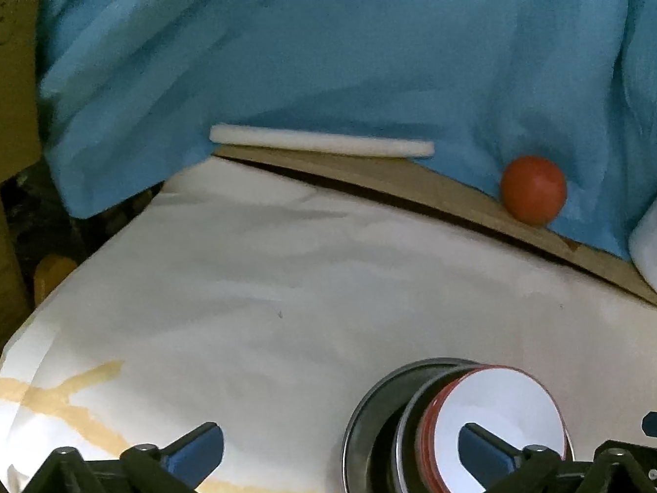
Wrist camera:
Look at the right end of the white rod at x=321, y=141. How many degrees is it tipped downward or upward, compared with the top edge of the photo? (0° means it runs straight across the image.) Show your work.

Ends: right x=433, y=157; left x=209, y=138
Result: down by 5°

